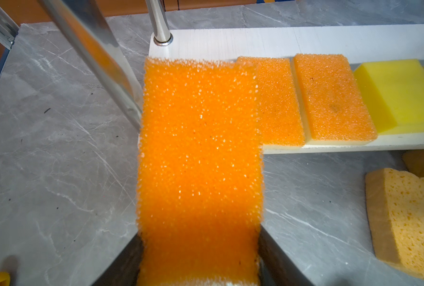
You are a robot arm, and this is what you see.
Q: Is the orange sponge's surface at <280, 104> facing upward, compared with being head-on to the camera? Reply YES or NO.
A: YES
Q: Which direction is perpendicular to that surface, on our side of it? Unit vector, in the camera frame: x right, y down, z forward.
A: x=0.05, y=-0.36, z=-0.93
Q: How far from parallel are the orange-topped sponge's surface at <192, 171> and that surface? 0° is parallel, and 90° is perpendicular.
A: 15°
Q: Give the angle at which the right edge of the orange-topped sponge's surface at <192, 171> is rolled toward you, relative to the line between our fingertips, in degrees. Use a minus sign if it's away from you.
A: -3
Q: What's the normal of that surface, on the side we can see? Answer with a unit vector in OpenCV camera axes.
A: x=0.12, y=-0.11, z=-0.99
